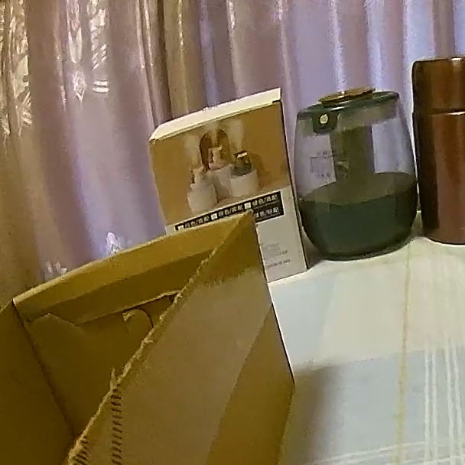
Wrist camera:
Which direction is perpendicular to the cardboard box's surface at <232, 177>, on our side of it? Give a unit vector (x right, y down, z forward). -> x=-0.05, y=0.27, z=-0.96
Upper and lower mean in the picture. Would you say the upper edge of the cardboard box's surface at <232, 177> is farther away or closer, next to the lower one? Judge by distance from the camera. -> closer
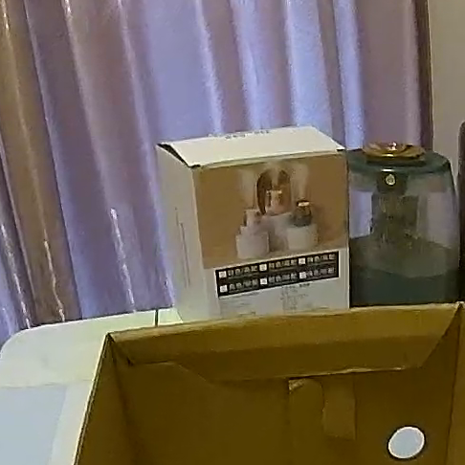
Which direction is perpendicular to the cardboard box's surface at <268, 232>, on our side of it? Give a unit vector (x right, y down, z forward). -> x=0.29, y=0.26, z=-0.92
